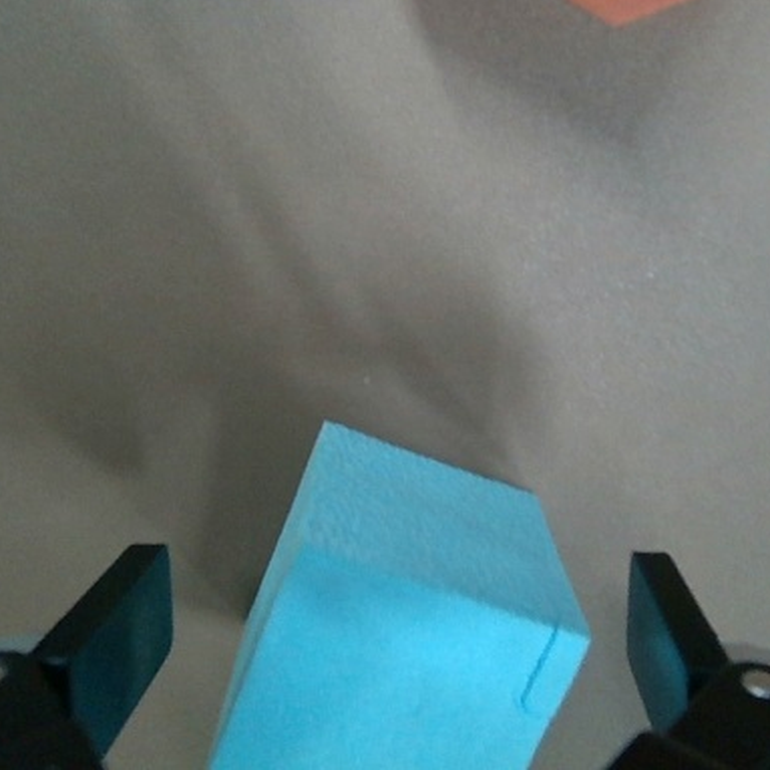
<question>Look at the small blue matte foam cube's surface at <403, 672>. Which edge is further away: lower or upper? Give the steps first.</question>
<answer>Normal (right, down, forward): x=0.00, y=0.31, z=-0.95
Result: the lower edge</answer>
